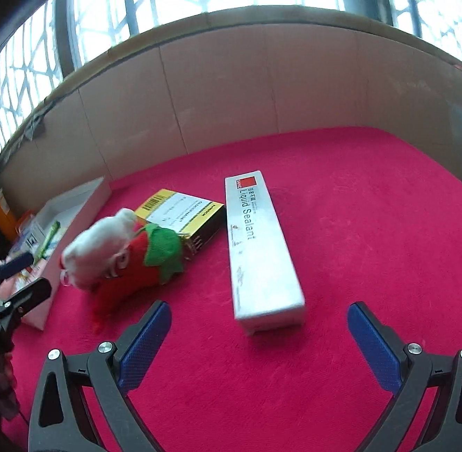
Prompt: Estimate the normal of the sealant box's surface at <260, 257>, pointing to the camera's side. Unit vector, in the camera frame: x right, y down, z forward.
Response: (-0.24, -0.73, -0.64)

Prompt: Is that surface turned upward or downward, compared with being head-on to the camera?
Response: upward

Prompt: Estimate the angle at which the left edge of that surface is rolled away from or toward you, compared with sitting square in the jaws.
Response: away from me by 9°

